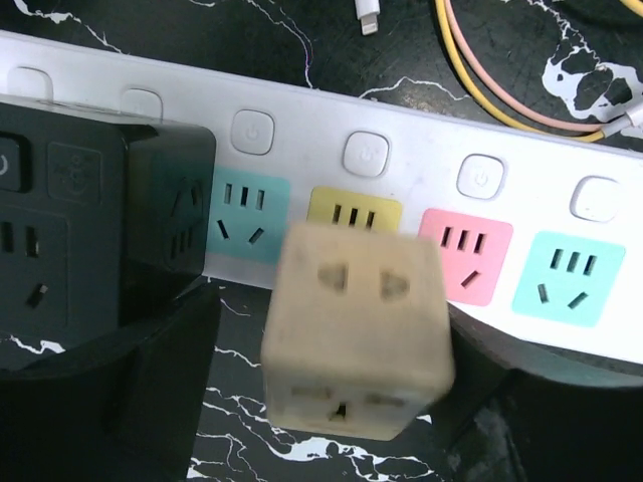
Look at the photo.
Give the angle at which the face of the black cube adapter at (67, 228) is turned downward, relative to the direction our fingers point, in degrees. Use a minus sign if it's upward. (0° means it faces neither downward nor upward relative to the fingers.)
-34
